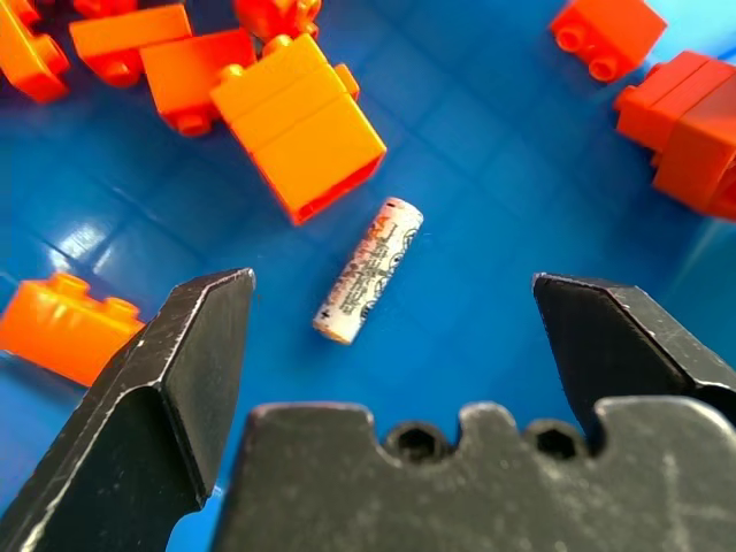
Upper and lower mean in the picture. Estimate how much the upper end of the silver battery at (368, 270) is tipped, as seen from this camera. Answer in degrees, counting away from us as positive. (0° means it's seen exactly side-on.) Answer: 6
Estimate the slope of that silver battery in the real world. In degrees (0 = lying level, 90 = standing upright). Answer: 3°
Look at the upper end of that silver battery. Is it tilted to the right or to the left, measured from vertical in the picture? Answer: right
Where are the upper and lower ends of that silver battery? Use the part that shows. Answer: (408, 202) and (329, 338)
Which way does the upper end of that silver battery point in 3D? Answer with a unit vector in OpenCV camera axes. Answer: x=0.50, y=-0.86, z=0.10
